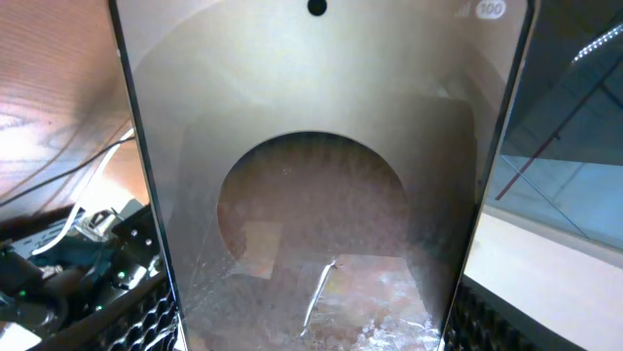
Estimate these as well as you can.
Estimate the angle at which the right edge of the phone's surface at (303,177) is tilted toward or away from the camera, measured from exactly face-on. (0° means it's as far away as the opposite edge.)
3° toward
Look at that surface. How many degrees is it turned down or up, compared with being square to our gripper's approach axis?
3° up
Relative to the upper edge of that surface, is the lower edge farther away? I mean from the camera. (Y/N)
Y
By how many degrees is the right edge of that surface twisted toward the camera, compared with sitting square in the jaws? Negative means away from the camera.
1
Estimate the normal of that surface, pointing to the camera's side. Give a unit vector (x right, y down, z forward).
(-0.02, 0.39, -0.92)
